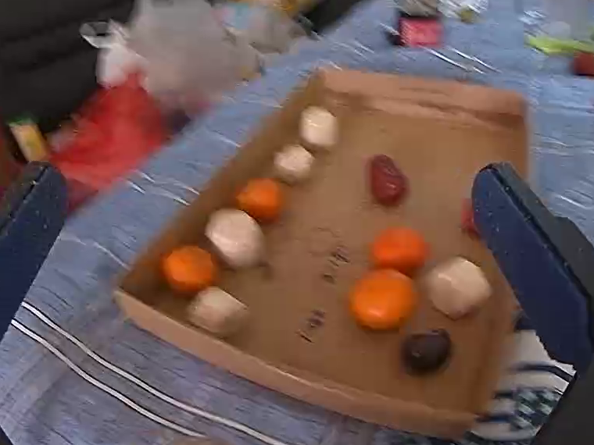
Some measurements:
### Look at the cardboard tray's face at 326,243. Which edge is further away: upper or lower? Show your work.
Normal (right, down, forward): [-0.03, -0.70, -0.72]
Result: Upper.

